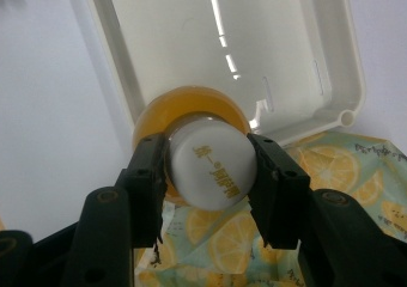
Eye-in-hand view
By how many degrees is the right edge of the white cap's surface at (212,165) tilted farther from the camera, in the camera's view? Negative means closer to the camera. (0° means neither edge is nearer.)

12

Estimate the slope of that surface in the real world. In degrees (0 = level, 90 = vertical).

7 degrees.

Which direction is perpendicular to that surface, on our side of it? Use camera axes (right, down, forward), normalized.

[0.17, 0.02, -0.99]

